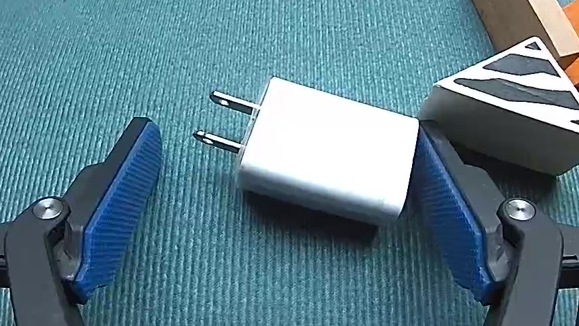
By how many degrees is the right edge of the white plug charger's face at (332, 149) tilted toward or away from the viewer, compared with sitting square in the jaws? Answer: 3 degrees away
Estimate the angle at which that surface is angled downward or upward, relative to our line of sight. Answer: 18 degrees up
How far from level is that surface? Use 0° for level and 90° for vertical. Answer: 4 degrees
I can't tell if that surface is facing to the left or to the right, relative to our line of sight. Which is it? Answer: right
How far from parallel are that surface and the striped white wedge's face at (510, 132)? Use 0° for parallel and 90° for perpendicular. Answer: 85 degrees
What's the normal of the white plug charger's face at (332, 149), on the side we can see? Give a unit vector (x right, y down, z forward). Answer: (0.08, -0.27, -0.96)
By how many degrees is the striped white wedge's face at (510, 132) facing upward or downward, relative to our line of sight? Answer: 58 degrees down
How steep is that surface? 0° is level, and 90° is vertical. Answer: 84 degrees
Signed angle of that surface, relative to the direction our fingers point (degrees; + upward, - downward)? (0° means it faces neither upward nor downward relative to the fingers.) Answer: -32
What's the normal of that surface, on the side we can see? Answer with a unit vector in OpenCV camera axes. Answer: (-0.39, 0.85, -0.36)
